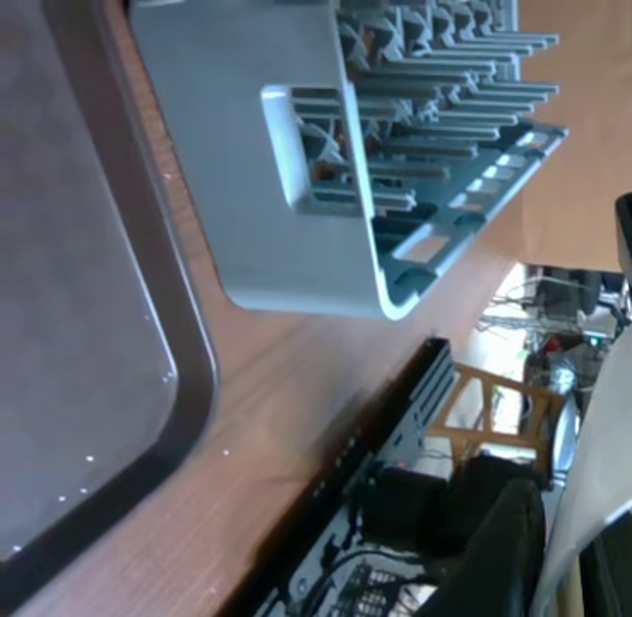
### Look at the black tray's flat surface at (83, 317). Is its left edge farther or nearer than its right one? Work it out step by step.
Normal (right, down, forward): [0.81, 0.13, -0.57]
Result: Nearer

